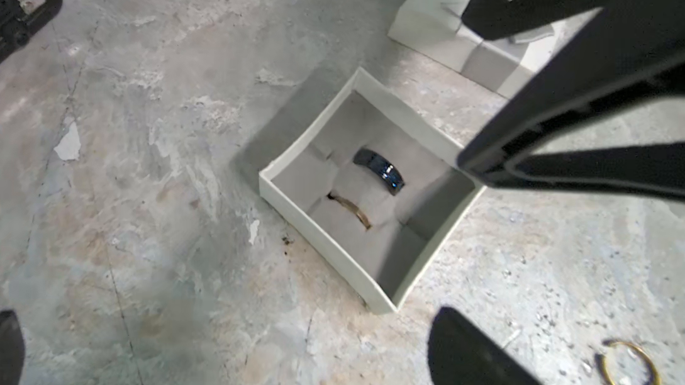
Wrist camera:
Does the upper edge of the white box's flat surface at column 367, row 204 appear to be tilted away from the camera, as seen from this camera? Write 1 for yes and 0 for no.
1
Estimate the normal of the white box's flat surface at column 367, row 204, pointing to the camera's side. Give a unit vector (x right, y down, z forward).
[0.16, -0.37, -0.92]
